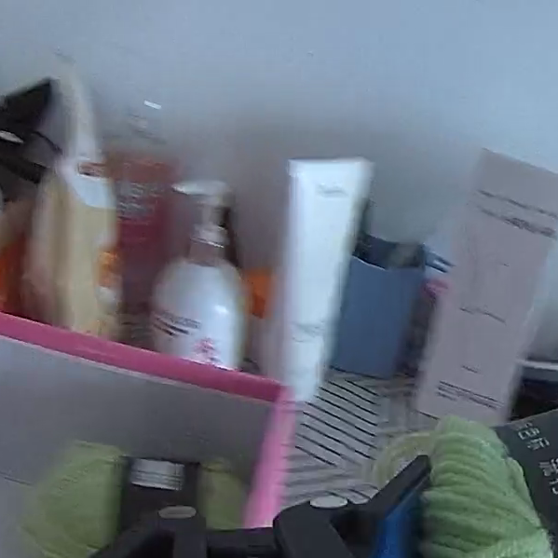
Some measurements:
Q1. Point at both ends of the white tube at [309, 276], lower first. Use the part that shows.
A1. [289, 399] and [336, 154]

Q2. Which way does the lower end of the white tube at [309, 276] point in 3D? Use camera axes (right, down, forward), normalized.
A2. [-0.17, 0.93, 0.32]

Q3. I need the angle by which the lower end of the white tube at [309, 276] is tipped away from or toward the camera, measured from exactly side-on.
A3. away by 19°

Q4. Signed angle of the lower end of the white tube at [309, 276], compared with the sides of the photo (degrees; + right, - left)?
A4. -11

